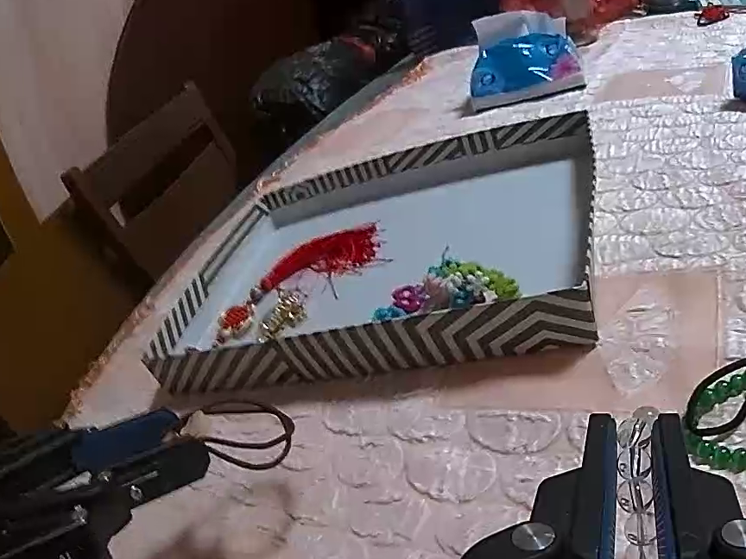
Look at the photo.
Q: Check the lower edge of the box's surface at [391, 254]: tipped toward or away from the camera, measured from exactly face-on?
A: Toward
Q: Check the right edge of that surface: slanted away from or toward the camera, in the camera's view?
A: Toward
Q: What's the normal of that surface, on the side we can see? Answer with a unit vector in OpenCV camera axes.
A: x=-0.42, y=-0.76, z=-0.49
